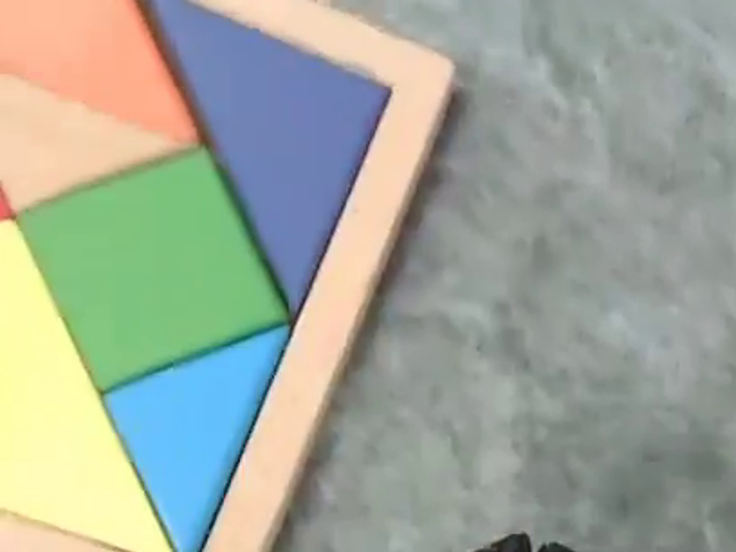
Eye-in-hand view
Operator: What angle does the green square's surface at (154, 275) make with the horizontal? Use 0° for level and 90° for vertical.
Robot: 1 deg
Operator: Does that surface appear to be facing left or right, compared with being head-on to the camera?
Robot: left
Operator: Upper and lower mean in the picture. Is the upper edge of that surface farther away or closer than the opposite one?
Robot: farther away
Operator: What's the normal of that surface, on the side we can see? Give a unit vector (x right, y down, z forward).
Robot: (-0.10, -0.26, -0.96)
